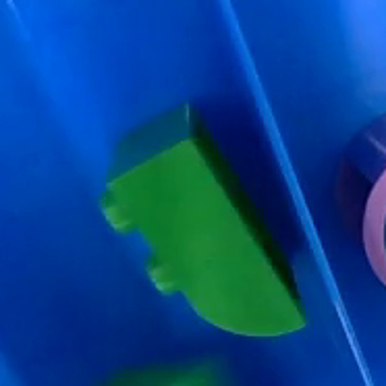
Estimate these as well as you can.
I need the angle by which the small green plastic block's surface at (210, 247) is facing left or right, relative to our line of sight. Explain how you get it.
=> Normal (right, down, forward): (0.04, 0.24, -0.97)
Result: 4 degrees right.
